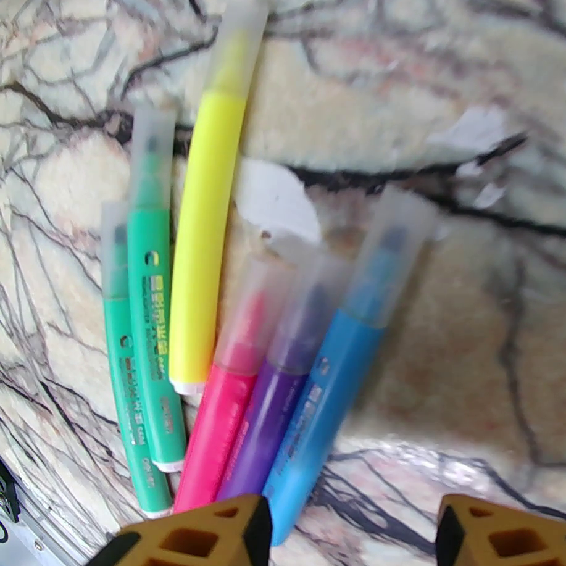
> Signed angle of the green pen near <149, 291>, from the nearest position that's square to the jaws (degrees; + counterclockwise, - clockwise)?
0
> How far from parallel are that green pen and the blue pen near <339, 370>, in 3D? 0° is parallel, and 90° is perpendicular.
24 deg.
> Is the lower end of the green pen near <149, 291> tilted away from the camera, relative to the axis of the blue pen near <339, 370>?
No.
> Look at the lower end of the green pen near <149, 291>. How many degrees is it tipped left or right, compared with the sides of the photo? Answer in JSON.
{"direction": "right", "degrees": 3}
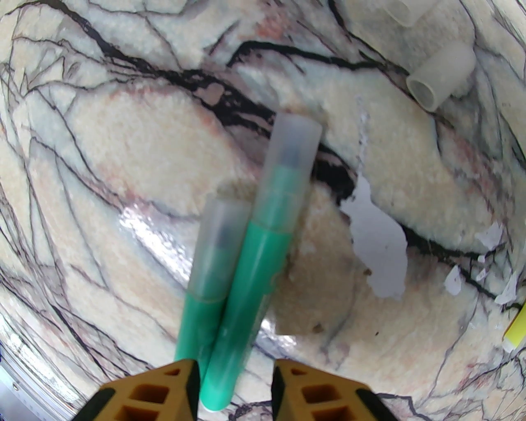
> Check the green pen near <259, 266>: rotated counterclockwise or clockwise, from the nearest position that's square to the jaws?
Clockwise.
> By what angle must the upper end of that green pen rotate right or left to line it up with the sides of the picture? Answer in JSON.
{"turn": "left", "degrees": 17}
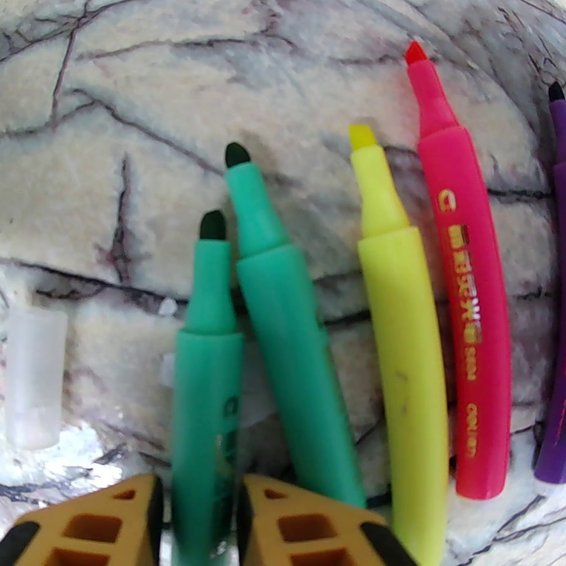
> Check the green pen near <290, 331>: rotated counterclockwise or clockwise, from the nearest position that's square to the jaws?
Counterclockwise.
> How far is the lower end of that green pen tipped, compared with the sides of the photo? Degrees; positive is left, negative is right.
-16
